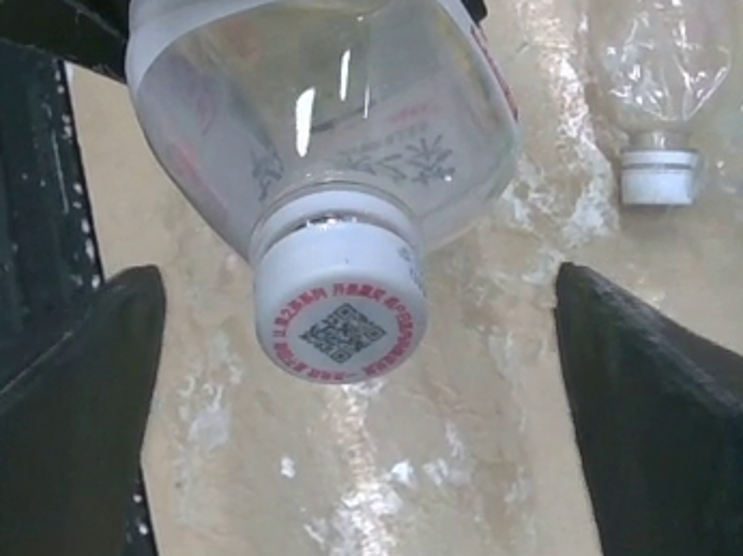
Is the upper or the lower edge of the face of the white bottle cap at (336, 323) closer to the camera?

Upper

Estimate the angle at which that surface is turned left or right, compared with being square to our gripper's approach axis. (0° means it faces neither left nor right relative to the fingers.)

Right by 5 degrees

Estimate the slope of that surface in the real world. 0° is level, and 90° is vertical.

49 degrees

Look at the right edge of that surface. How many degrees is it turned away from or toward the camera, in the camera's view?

Away by 5 degrees

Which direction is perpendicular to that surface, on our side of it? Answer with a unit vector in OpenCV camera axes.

x=0.09, y=0.64, z=-0.76

